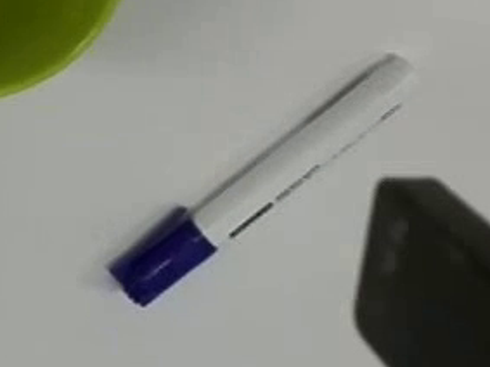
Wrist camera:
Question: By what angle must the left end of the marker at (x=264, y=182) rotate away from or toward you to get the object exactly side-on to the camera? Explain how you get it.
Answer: Ends: left (x=123, y=290); right (x=414, y=68)
Axis, right to left (right, down, forward): (-0.77, 0.63, 0.07)
Result: Turn it toward me by 4 deg.

